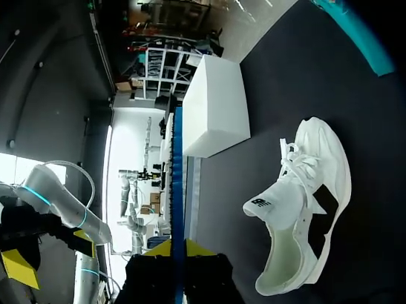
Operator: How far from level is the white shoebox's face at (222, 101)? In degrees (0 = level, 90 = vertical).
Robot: 88 degrees
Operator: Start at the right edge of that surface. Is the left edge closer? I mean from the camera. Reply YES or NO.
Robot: YES
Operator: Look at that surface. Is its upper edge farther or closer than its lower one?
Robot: Farther
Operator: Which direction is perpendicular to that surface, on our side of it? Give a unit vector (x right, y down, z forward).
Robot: [0.36, -0.20, -0.91]
